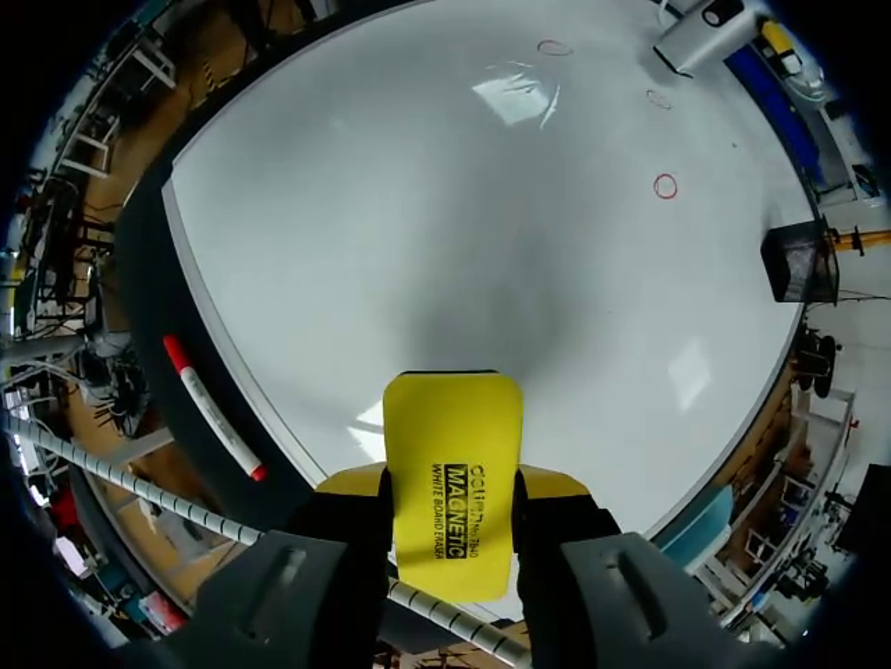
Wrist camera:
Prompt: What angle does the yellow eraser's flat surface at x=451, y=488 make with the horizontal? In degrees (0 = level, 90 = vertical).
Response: 8°

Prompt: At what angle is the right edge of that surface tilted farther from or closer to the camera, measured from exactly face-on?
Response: 1° closer

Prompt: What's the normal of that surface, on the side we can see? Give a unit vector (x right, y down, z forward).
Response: (-0.04, -0.08, -1.00)

